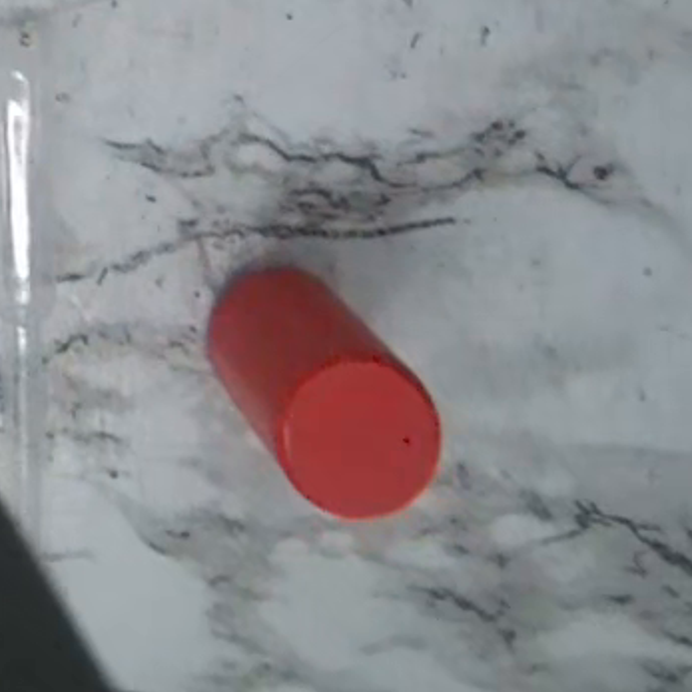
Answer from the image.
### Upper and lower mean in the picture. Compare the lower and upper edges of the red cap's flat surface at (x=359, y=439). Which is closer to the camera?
Upper

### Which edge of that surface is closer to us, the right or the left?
Left

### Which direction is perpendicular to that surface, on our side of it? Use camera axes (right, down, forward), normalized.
x=0.34, y=0.42, z=-0.84

